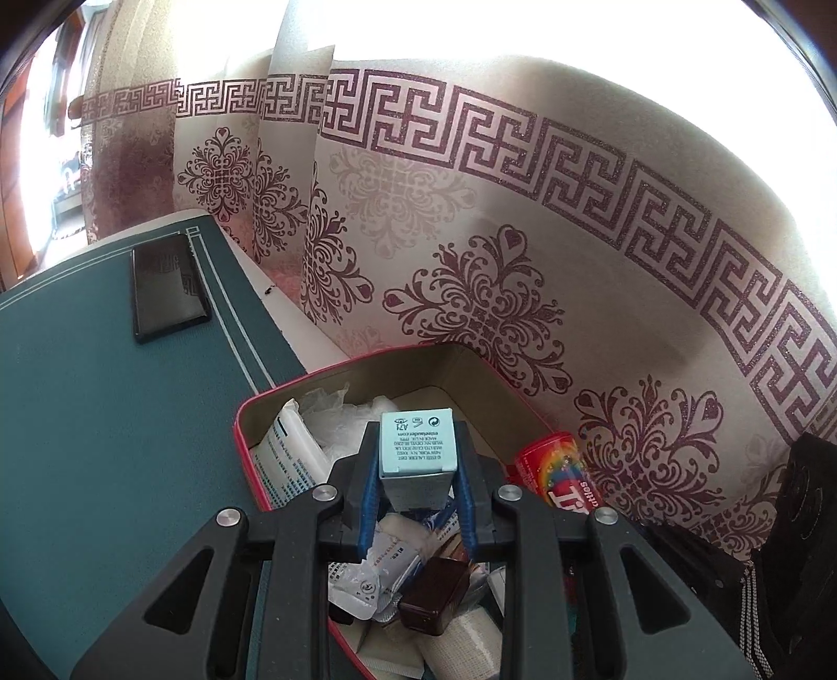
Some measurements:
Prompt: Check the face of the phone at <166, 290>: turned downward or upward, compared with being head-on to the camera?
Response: Up

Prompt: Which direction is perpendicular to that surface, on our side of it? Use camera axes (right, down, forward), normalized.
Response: x=0.32, y=-0.69, z=-0.65

